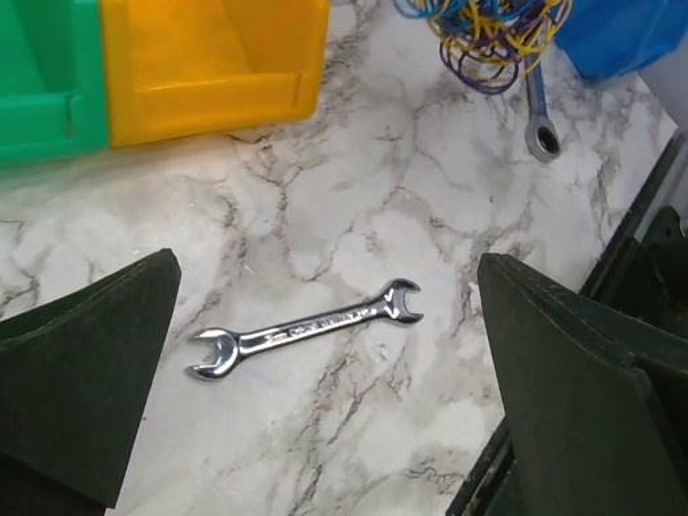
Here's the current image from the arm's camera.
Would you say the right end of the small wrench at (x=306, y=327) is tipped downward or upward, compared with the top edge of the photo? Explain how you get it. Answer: Ends: right (x=421, y=295); left (x=184, y=361)
Result: upward
